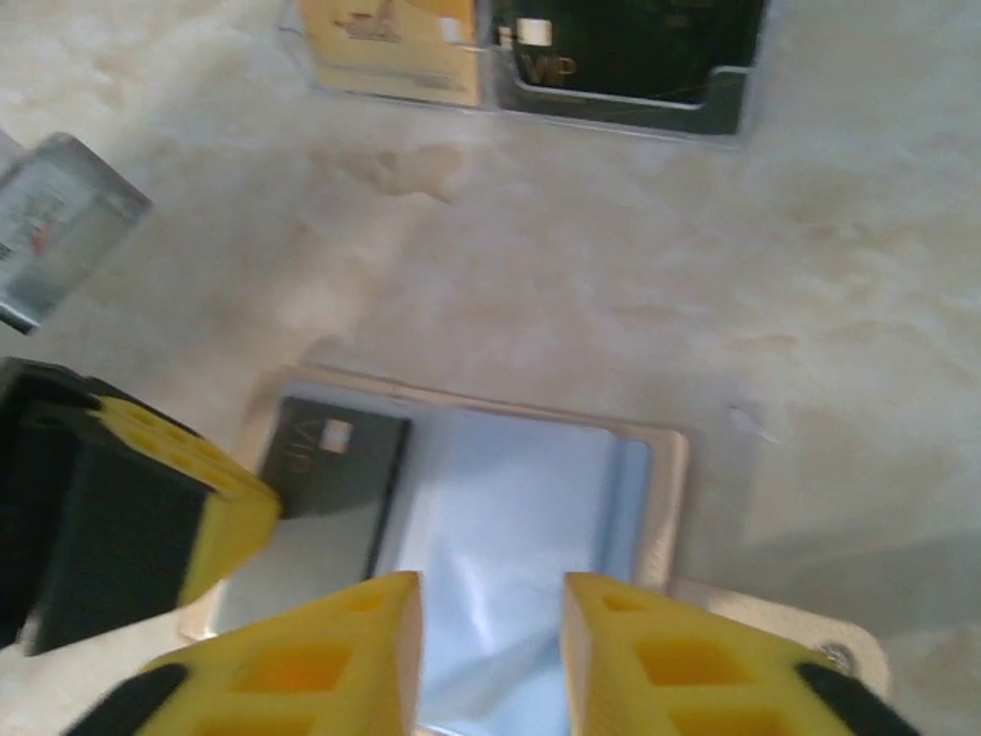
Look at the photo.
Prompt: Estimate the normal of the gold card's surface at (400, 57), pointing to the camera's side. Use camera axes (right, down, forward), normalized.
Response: x=-0.48, y=0.64, z=-0.59

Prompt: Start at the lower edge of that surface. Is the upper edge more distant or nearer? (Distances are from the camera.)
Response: nearer

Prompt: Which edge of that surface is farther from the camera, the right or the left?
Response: left

